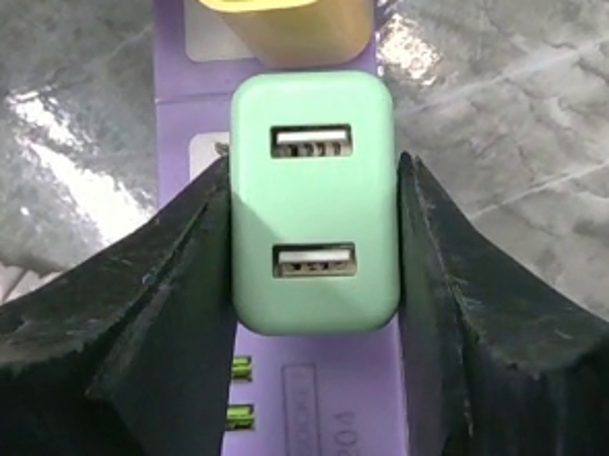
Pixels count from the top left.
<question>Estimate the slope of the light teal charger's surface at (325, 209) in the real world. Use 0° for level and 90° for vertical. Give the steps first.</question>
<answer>Normal (right, down, forward): x=-0.04, y=0.07, z=-1.00
Up: x=-0.13, y=0.01, z=-0.99
Result: 6°</answer>
